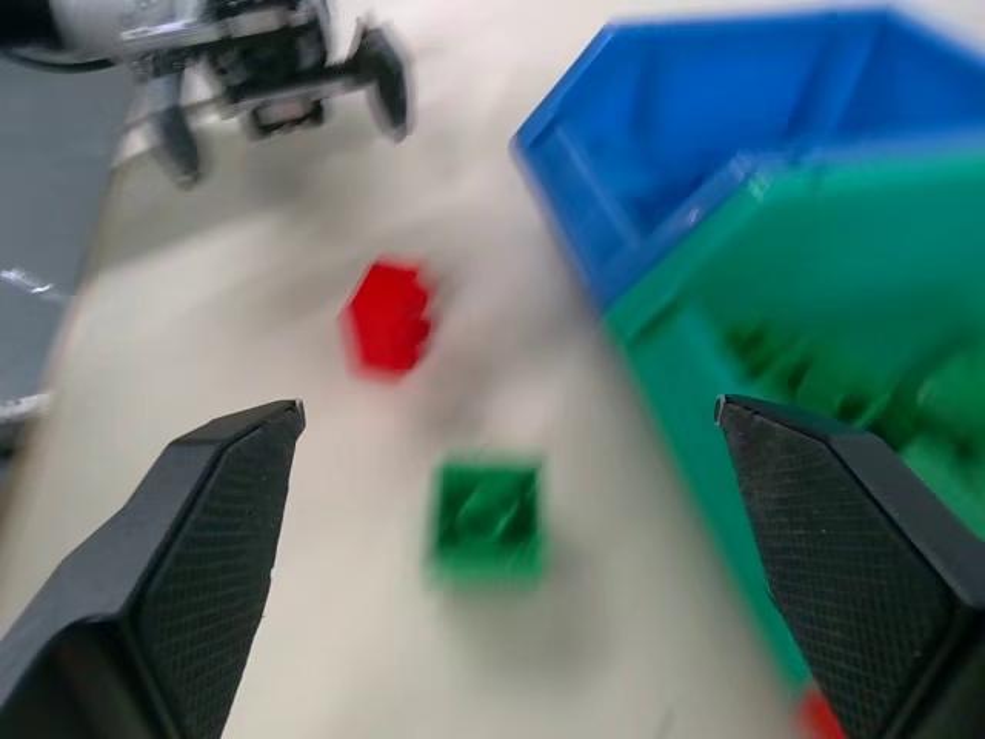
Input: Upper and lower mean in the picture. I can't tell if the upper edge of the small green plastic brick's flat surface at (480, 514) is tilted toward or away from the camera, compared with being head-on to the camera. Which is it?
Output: Away
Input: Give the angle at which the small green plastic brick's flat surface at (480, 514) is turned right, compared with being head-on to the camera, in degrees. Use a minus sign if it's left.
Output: -4
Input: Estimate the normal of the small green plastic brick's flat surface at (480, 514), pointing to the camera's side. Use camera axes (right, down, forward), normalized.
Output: x=-0.05, y=-0.53, z=-0.85
